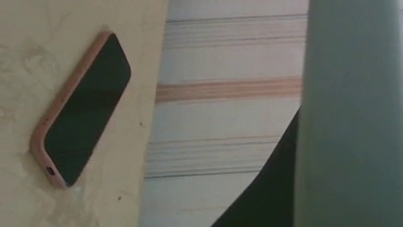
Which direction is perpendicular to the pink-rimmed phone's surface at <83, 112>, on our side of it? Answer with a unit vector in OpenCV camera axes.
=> (0.95, -0.02, -0.33)
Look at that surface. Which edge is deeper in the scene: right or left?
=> the right edge
